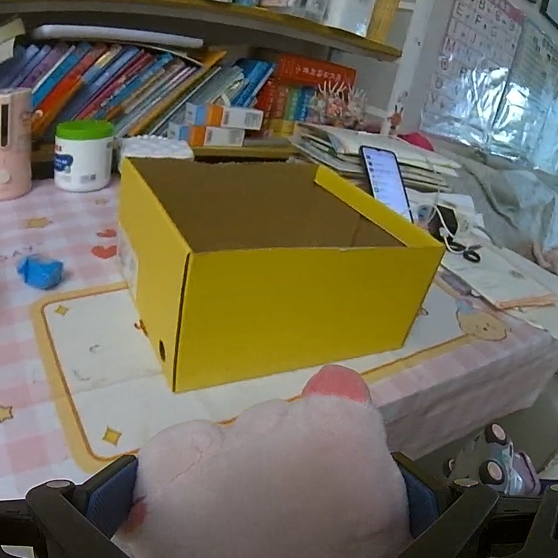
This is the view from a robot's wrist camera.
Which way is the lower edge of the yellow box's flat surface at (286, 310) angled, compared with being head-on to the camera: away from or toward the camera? Away from the camera
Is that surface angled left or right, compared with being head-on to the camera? Right
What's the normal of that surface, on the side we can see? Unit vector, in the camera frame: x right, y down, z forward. x=0.46, y=0.53, z=-0.71
